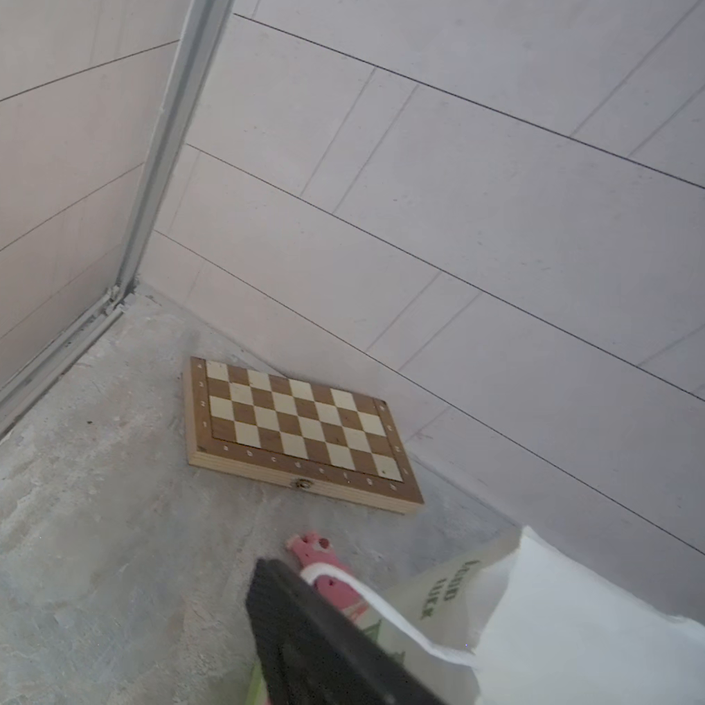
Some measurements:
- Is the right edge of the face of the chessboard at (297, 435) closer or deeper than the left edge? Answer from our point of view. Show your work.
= Normal (right, down, forward): x=0.53, y=-0.62, z=-0.58
Result: deeper
